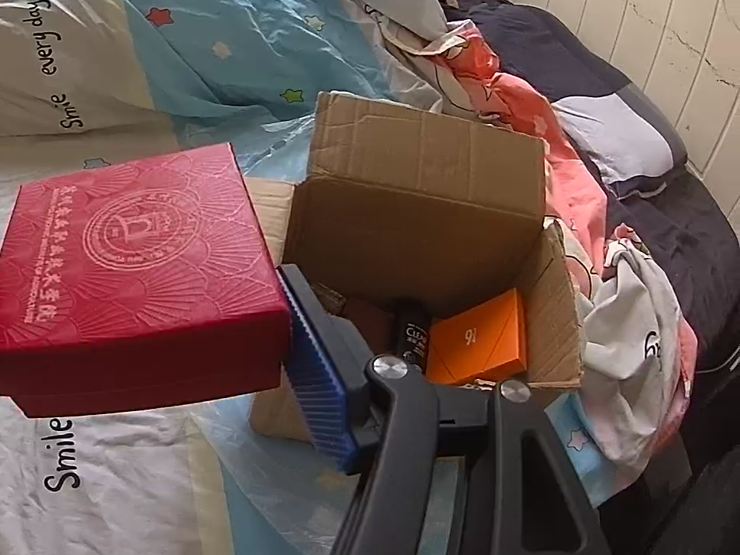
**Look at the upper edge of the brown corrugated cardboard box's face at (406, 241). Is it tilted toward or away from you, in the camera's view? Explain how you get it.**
Normal (right, down, forward): [0.01, 0.73, -0.68]
Result: Toward me

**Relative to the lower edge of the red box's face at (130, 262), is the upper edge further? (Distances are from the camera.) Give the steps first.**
Normal (right, down, forward): [0.11, -0.66, -0.75]
Result: Yes

